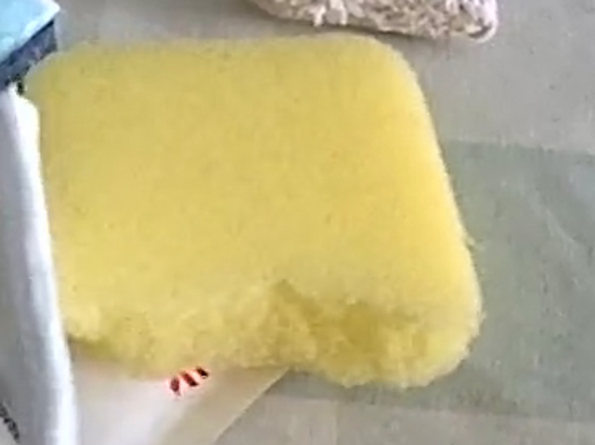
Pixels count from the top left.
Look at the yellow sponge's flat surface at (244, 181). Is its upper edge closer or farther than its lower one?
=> farther
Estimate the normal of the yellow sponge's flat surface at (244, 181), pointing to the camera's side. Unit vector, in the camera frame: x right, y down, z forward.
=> (0.03, -0.46, -0.89)
